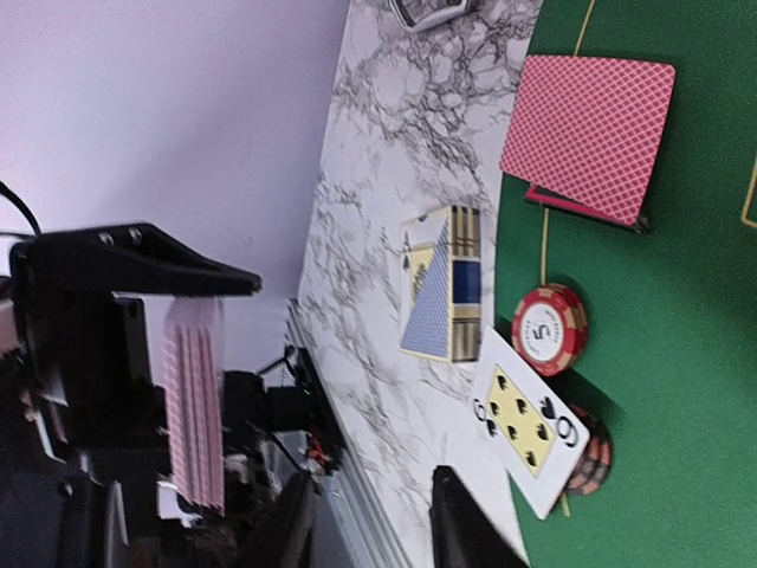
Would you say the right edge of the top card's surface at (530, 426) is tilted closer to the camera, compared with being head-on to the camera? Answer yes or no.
yes
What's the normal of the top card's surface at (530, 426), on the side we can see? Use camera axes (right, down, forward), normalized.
x=-0.96, y=0.07, z=-0.28
